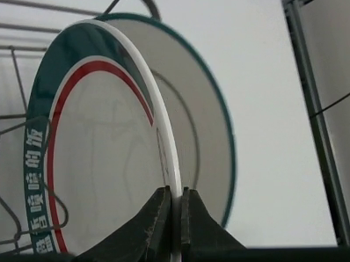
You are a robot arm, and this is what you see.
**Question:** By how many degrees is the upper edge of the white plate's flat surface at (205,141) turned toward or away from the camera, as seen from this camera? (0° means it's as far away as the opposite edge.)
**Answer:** Away from the camera by 1°.

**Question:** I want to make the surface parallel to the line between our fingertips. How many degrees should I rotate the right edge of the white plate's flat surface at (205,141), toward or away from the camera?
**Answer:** Turn it away from the camera by 11°.

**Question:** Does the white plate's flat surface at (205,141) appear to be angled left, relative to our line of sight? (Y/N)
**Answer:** Y

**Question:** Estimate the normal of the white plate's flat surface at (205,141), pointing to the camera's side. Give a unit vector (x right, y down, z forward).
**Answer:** (-0.24, -0.05, -0.97)

